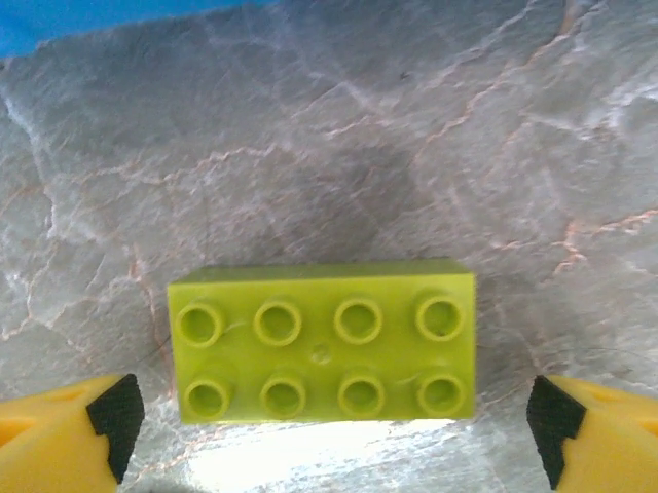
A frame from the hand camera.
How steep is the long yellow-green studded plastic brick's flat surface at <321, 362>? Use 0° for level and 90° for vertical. 1 degree
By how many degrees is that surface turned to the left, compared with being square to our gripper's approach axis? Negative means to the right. 3
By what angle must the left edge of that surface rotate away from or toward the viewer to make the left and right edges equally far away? turn it toward the viewer by 5 degrees
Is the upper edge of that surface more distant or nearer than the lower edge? nearer
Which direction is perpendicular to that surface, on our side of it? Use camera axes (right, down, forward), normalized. (-0.07, 0.11, -0.99)
